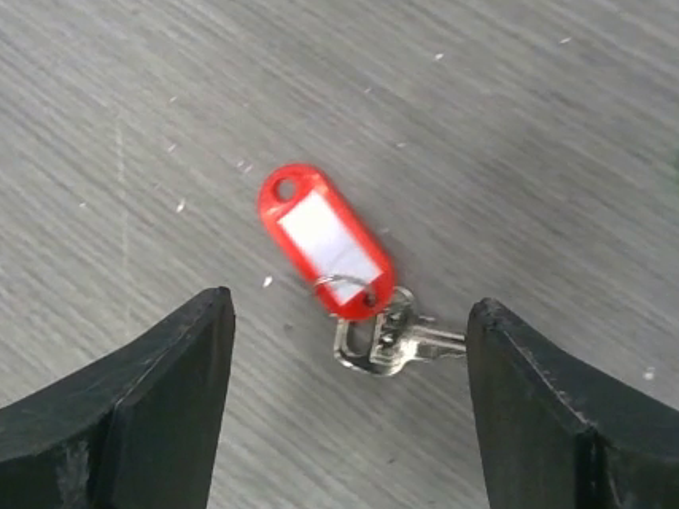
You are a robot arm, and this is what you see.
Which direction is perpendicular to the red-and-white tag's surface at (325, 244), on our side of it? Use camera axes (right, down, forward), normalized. [-0.29, 0.01, -0.96]
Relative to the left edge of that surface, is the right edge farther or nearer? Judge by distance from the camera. Nearer
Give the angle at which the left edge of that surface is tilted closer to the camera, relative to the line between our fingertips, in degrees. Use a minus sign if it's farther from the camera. -15
